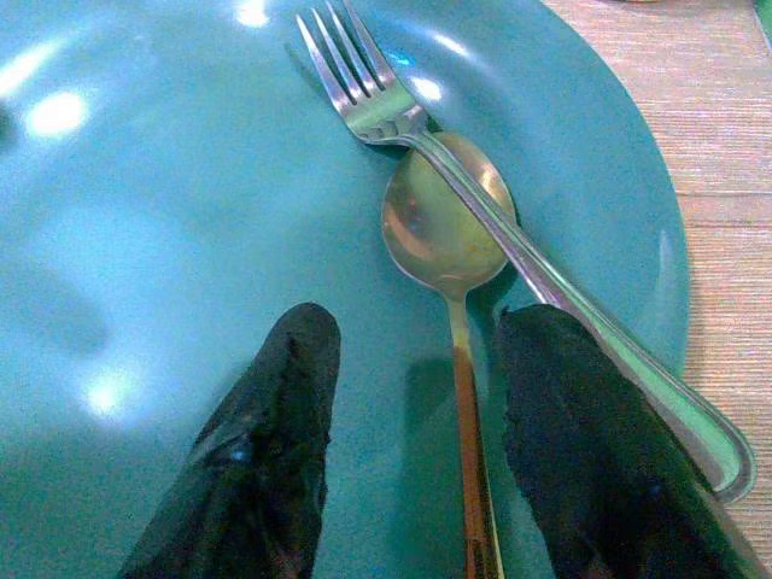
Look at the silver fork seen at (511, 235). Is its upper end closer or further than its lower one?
further

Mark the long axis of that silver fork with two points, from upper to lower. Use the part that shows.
(296, 17) and (756, 487)

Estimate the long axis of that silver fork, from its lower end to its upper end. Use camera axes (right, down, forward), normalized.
x=-0.54, y=-0.72, z=0.44

